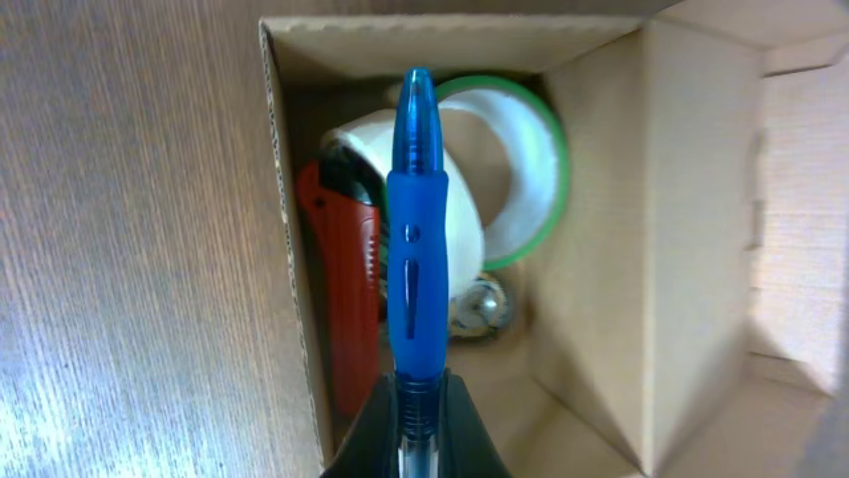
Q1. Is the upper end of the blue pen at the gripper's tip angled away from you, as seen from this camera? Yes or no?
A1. No

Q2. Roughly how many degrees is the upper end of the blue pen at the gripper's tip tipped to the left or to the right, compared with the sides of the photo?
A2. To the left by 1°

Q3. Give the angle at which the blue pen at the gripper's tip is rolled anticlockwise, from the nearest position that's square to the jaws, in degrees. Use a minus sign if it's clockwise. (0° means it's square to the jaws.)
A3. 1

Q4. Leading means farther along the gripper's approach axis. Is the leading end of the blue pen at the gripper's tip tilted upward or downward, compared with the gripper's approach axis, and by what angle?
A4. Upward by 70°

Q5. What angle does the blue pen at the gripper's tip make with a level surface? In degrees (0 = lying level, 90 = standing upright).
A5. 3°

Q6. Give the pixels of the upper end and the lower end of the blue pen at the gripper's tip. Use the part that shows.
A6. (415, 68) and (420, 475)

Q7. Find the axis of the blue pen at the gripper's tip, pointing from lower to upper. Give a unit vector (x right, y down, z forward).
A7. (-0.01, -1.00, -0.08)

